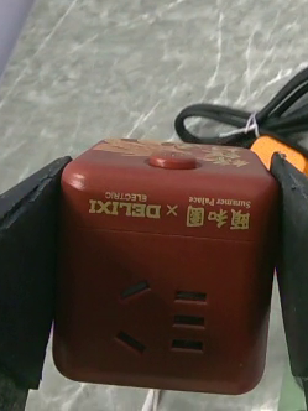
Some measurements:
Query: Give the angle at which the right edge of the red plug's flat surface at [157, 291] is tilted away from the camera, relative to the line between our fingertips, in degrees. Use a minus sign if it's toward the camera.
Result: -1
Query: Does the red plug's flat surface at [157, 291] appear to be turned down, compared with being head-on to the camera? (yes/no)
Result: yes
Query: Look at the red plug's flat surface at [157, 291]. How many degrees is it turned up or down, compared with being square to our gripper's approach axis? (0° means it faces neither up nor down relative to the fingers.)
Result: up by 45°
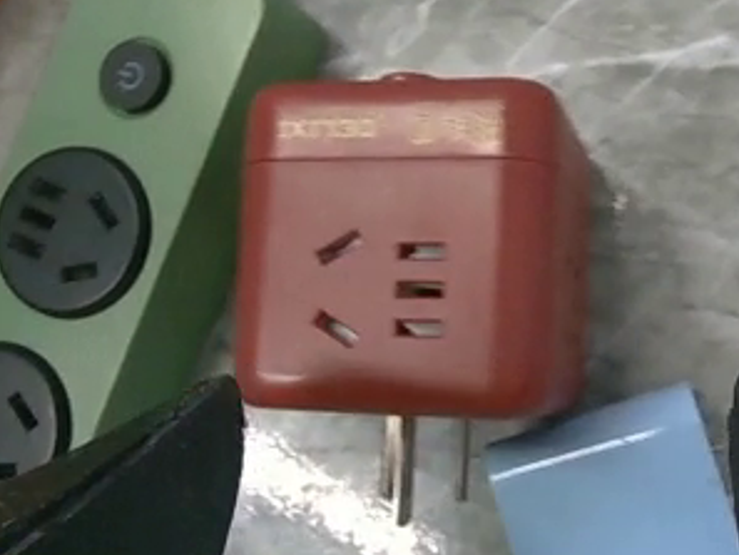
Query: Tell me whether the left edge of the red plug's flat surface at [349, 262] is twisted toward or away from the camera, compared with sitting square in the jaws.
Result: away from the camera
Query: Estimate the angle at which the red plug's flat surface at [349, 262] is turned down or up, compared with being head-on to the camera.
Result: up by 6°
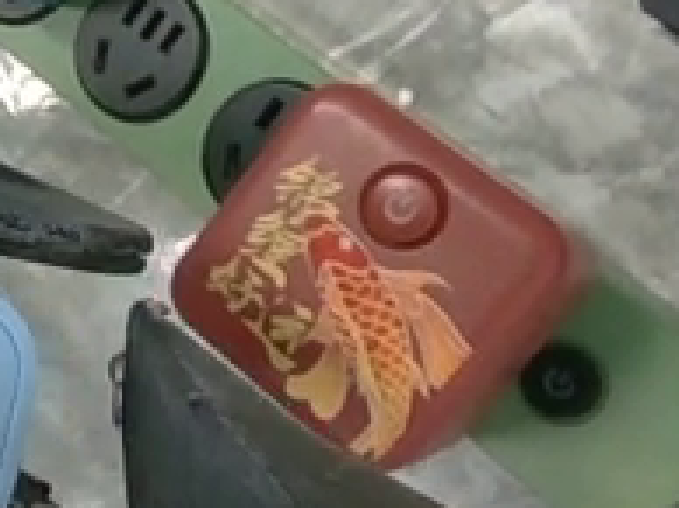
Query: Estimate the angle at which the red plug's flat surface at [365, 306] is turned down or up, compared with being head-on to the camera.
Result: 0°
